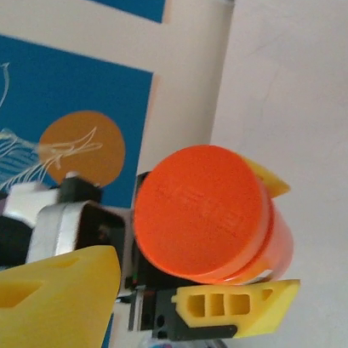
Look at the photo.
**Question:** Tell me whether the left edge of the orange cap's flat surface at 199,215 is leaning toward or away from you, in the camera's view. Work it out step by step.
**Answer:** Normal (right, down, forward): (-0.36, -0.34, -0.87)
Result: Away from me

